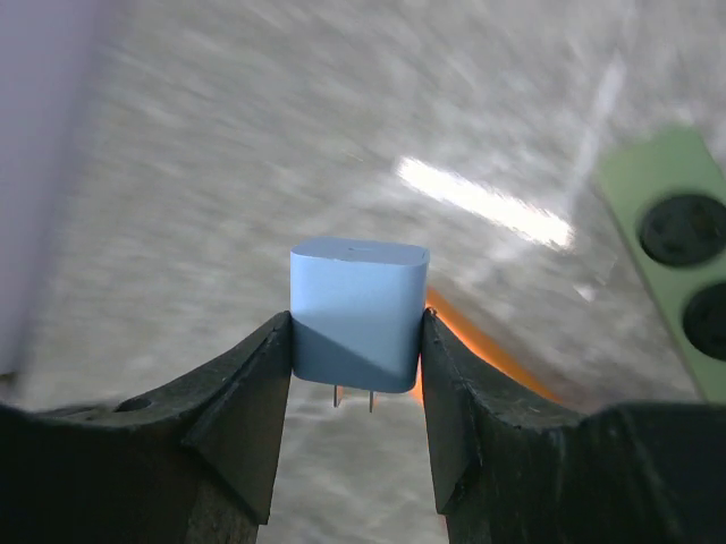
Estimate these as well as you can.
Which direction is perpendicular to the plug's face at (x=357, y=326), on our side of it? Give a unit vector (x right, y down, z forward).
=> [-0.20, 0.24, -0.95]
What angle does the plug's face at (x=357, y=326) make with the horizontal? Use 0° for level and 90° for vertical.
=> 21 degrees.
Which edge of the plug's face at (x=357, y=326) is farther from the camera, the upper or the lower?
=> The lower edge.
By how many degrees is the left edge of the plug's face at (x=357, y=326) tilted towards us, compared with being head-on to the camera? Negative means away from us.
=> -13
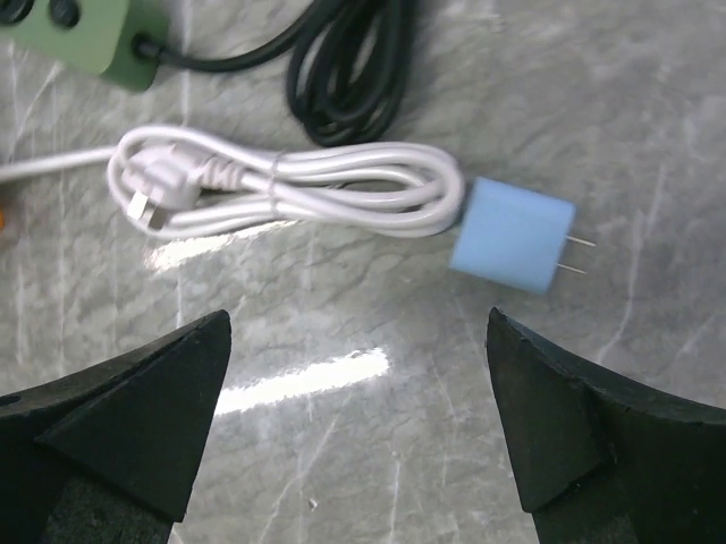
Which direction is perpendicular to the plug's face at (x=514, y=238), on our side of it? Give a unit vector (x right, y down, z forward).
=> [-0.18, 0.06, -0.98]
